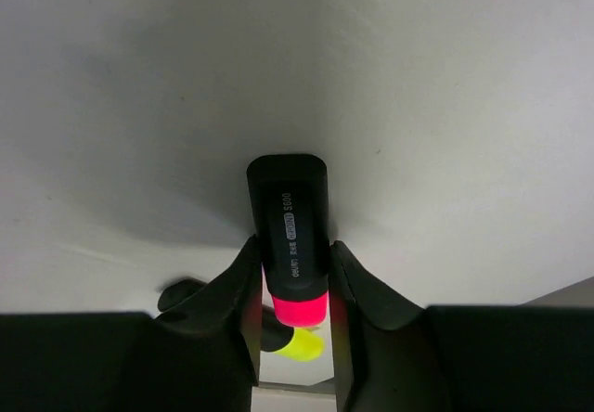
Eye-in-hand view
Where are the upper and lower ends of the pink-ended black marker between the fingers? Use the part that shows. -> (288,154) and (301,327)
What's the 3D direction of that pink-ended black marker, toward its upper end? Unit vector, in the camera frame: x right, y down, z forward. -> [-0.05, -0.75, -0.66]
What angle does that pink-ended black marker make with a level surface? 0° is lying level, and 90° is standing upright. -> 11 degrees
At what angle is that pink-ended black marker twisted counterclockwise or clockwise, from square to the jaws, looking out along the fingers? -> 2 degrees counterclockwise
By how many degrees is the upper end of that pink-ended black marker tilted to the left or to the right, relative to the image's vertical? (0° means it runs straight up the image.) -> 4 degrees to the left
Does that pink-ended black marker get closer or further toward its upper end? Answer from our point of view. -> Closer
